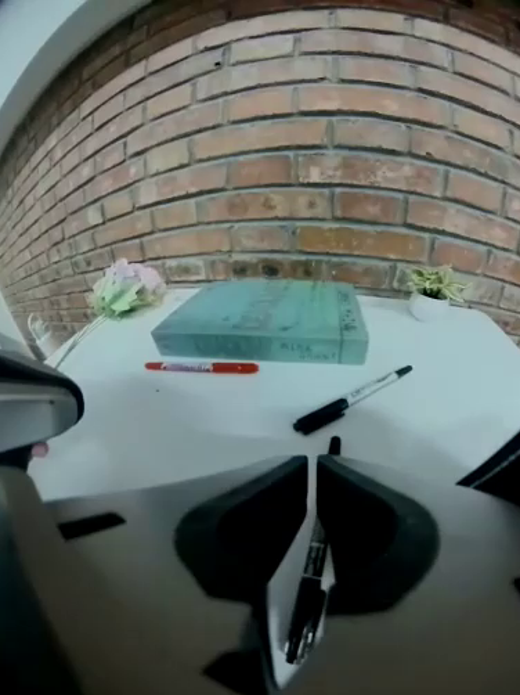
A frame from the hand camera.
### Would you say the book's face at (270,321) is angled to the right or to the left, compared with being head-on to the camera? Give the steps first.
Normal (right, down, forward): [-0.14, -0.79, -0.60]
Result: left

